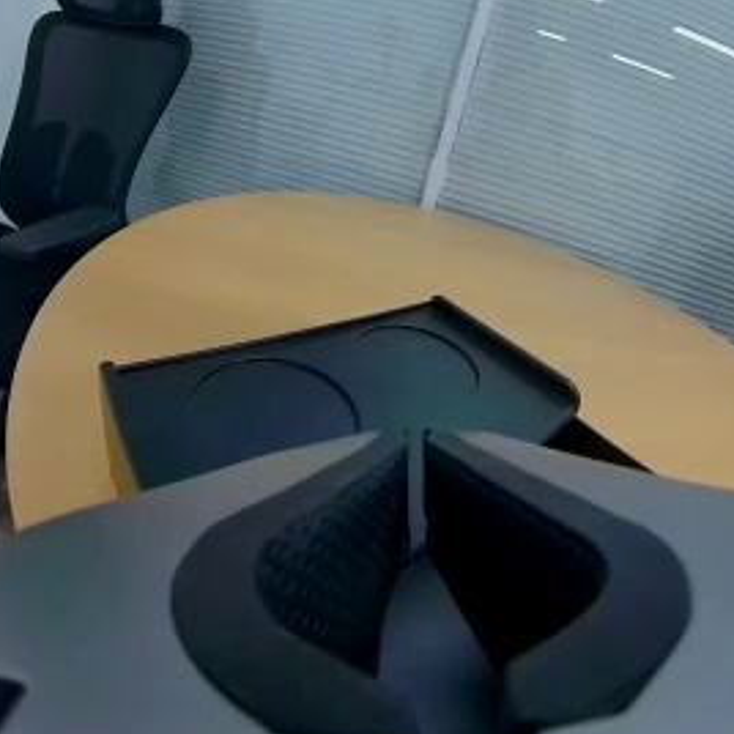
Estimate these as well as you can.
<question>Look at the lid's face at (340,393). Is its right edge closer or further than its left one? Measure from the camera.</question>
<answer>Further</answer>
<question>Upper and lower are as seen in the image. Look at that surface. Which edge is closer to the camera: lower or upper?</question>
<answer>Lower</answer>
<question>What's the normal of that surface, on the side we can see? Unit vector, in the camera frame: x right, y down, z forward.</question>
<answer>x=0.24, y=-0.76, z=-0.61</answer>
